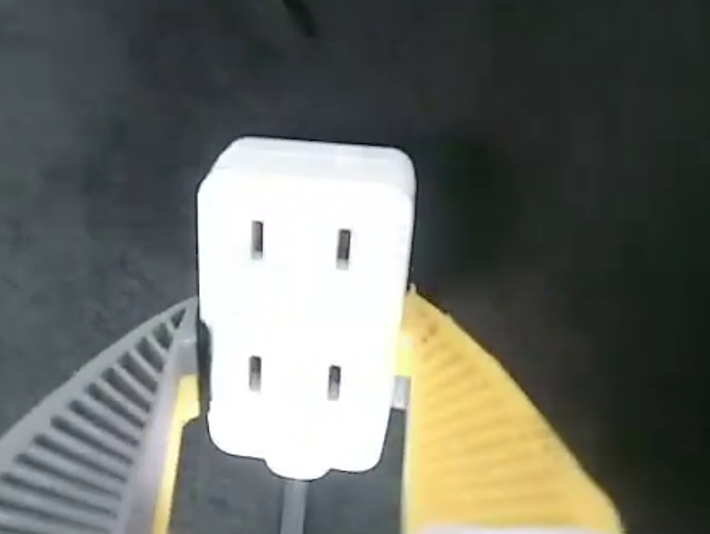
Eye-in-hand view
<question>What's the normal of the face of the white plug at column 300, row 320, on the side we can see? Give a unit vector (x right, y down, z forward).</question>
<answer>[-0.03, 0.42, -0.91]</answer>
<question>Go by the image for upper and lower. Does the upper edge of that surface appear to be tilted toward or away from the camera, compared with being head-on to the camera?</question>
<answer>Toward.</answer>
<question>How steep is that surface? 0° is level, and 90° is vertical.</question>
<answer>4 degrees.</answer>
